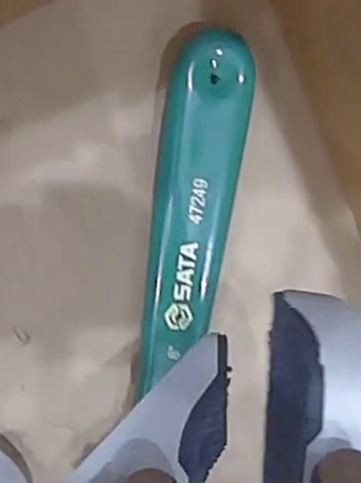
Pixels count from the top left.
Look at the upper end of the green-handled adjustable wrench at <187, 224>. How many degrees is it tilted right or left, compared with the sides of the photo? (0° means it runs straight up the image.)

right by 10 deg

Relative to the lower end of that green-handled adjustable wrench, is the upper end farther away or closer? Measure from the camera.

closer

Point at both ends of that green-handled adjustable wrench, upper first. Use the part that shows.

<223, 30> and <155, 404>

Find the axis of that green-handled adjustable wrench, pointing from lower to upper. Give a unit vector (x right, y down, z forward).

[0.19, -0.97, -0.16]

